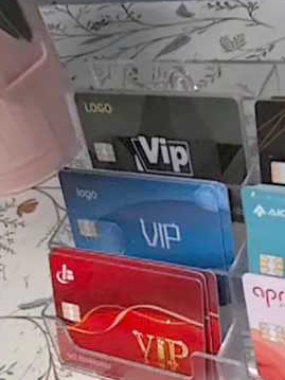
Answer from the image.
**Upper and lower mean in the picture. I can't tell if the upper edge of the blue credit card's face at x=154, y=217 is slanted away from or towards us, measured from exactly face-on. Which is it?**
towards

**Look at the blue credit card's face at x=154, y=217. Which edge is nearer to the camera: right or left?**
right

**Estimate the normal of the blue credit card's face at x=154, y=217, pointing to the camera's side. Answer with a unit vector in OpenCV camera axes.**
[-0.57, 0.37, -0.74]

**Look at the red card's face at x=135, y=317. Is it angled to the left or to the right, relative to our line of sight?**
left

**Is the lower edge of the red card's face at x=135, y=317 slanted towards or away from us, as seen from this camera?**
away

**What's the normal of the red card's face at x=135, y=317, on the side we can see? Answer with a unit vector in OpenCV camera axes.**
[-0.58, 0.23, -0.78]

